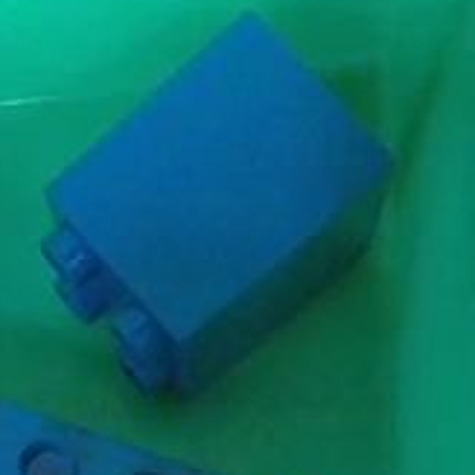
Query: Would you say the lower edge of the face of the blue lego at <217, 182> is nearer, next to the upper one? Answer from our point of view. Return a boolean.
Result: True
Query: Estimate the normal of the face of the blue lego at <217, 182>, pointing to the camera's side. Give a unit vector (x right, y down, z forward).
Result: (0.01, -0.35, -0.94)
